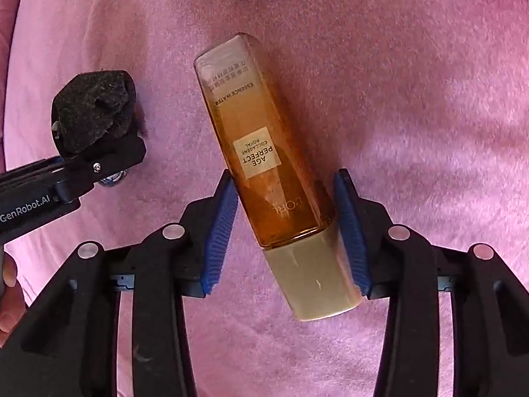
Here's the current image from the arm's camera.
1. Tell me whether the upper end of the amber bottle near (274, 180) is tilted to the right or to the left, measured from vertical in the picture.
To the left.
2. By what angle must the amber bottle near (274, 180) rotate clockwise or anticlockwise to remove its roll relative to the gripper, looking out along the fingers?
Turn it clockwise by 25°.
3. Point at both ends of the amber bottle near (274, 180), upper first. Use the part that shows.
(222, 39) and (332, 316)
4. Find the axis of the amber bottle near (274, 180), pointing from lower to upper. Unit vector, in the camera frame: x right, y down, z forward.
x=-0.36, y=-0.93, z=-0.01
